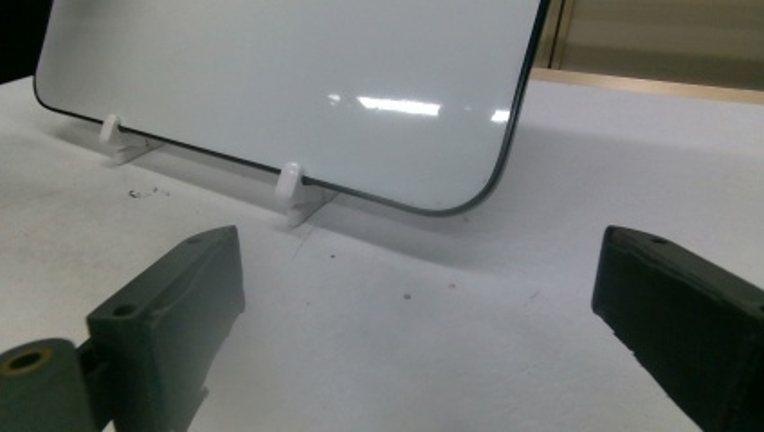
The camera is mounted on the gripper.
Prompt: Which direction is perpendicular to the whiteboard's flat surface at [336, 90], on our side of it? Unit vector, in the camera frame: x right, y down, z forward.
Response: (-0.39, -0.06, -0.92)

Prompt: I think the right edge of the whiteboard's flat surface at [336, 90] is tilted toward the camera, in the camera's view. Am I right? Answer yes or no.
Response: Yes

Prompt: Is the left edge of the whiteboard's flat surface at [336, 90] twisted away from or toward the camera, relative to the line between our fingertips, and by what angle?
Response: Away by 23 degrees

